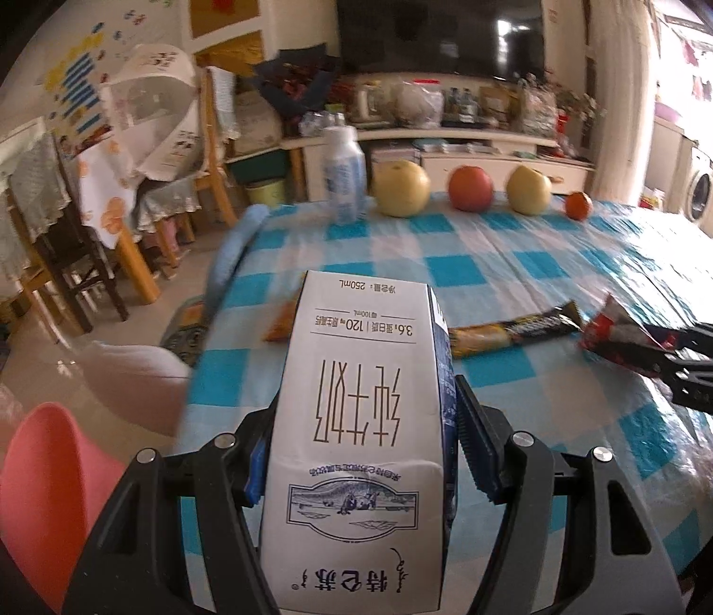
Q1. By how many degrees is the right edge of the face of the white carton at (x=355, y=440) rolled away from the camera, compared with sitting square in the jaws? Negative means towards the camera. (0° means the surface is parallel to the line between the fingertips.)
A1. 5

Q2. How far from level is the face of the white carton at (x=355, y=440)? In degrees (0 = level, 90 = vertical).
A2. 15 degrees.

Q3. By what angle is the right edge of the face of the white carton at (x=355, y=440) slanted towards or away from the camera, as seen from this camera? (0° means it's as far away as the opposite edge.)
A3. 2 degrees away.

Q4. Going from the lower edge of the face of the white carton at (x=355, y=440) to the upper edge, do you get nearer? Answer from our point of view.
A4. No.

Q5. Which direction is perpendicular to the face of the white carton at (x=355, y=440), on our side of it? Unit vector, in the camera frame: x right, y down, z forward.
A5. (0.05, -0.59, -0.81)

